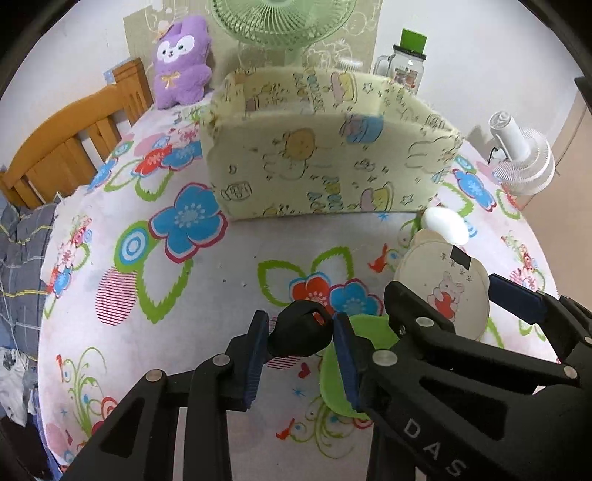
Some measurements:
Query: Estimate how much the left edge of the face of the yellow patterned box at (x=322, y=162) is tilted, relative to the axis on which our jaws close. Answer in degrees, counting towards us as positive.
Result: 6
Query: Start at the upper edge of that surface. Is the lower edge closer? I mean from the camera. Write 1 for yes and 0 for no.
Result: 0
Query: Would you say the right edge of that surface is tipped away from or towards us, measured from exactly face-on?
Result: away
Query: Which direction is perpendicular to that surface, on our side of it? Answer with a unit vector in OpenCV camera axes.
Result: x=0.11, y=0.84, z=-0.53
